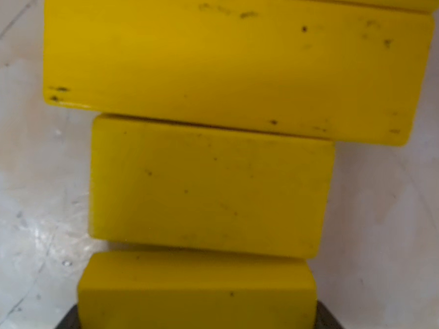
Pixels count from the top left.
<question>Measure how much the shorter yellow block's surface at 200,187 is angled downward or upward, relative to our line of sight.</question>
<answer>20 degrees down</answer>
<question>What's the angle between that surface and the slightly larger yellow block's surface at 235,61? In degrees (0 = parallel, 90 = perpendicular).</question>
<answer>0 degrees</answer>
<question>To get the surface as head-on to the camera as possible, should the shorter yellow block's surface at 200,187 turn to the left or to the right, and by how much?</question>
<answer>Turn it 3 degrees left</answer>
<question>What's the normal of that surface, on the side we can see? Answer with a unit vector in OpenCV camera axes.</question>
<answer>(0.10, 0.28, -0.95)</answer>
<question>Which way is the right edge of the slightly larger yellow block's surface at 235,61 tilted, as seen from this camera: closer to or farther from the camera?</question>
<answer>Farther</answer>
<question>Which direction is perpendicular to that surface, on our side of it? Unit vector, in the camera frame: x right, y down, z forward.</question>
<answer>(0.10, 0.28, -0.95)</answer>
